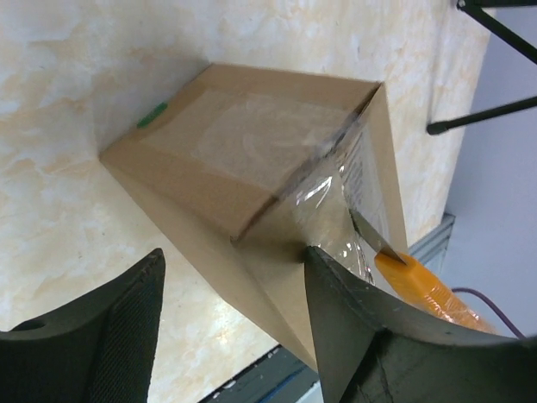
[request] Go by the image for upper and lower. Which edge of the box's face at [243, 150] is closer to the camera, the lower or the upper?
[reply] The lower edge
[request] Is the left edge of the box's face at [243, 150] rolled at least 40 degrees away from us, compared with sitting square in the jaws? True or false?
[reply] False
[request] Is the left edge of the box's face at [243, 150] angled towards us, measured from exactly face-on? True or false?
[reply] False
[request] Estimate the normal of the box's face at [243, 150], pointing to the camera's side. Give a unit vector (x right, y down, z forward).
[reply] x=-0.30, y=-0.66, z=-0.69
